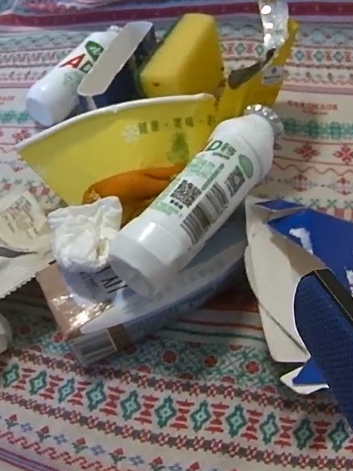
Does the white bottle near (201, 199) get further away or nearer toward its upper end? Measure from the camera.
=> Further away.
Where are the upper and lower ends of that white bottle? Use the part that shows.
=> (272, 111) and (126, 284)
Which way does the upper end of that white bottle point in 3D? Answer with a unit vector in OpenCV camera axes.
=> [0.60, -0.70, 0.40]
